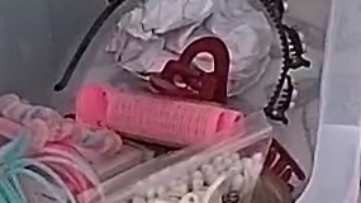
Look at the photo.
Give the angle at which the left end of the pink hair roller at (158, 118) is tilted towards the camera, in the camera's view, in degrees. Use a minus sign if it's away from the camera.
-45
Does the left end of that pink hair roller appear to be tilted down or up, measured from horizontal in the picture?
Up
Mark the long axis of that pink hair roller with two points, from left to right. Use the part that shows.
(75, 104) and (242, 132)
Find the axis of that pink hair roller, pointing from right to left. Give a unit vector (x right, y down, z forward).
(-0.73, -0.11, 0.68)
